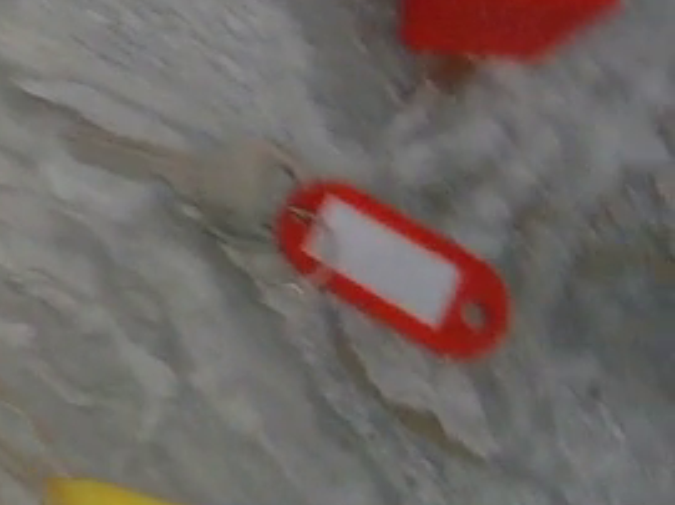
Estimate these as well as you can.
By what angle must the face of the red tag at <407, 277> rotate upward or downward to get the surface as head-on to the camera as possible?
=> turn it 12° downward
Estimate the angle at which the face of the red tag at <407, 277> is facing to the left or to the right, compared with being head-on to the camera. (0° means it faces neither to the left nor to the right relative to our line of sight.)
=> 27° to the right
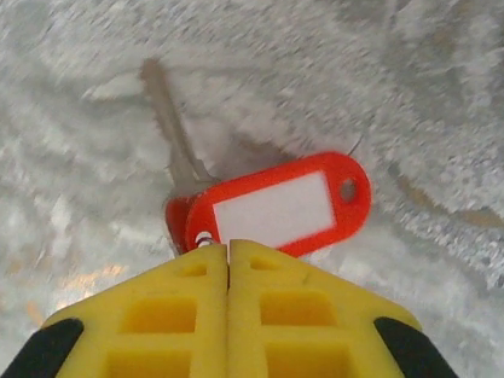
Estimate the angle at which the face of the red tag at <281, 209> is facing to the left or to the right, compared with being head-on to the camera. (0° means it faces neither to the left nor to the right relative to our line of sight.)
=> 19° to the right
